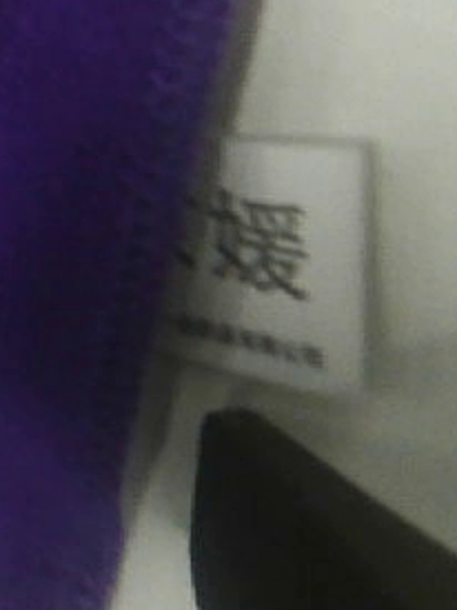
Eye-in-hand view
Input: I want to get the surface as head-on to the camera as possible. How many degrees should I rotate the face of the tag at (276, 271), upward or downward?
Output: turn it up by 23°
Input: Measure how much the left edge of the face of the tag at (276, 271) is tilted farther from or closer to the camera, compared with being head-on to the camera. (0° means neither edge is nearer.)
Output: farther by 16°
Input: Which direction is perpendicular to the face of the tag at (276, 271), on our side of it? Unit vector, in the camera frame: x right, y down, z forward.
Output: (-0.29, 0.40, -0.87)
